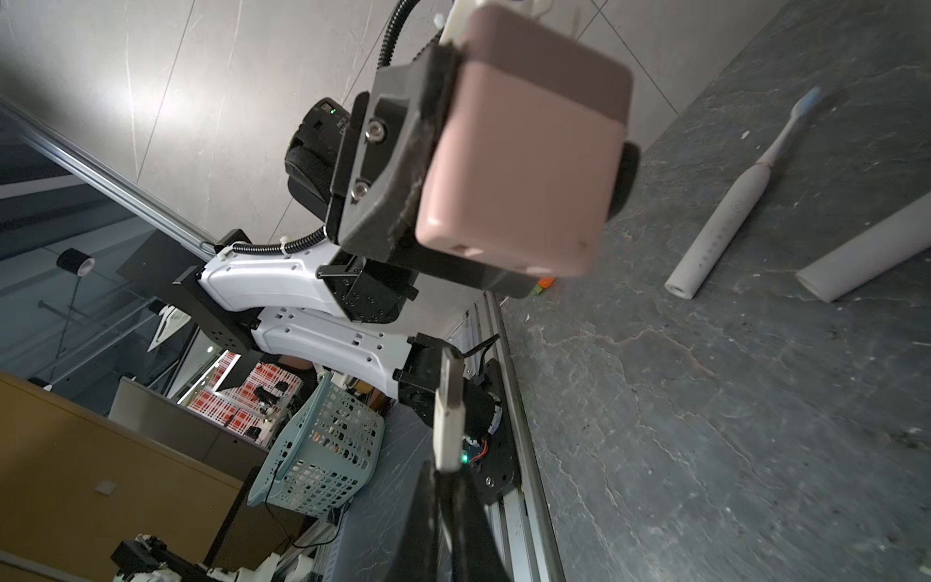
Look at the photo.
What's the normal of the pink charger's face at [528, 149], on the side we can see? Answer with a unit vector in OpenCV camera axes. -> [0.24, 0.12, -0.96]
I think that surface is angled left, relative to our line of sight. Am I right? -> Nope.
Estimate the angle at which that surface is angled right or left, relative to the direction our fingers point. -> Right by 12 deg.
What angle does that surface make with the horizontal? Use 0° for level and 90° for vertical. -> 86 deg.
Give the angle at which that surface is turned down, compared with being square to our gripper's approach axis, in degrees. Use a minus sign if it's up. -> -20
